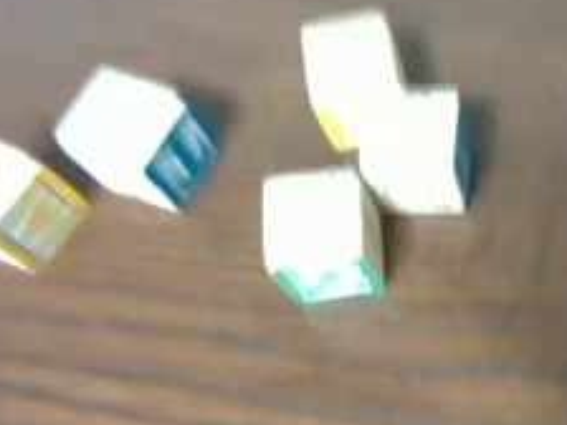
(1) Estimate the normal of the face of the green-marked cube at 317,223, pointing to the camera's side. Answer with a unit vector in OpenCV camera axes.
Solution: x=-0.37, y=-0.46, z=-0.81
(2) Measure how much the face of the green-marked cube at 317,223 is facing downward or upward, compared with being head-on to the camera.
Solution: up by 28°
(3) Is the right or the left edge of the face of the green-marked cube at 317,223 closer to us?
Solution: right
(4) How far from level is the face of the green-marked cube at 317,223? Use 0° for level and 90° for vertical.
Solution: 3°
